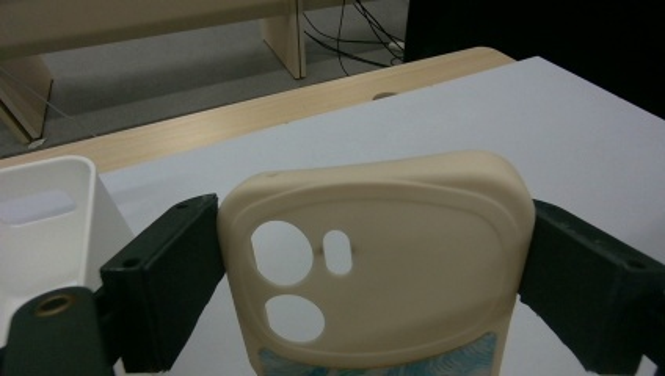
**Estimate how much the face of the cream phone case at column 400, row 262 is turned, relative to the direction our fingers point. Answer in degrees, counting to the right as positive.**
-6

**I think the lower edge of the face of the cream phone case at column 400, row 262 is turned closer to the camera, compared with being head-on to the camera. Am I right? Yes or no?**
no

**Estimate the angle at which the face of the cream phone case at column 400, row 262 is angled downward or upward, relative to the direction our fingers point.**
upward by 3°

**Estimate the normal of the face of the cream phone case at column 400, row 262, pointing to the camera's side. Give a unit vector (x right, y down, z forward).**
(-0.10, 0.25, -0.96)

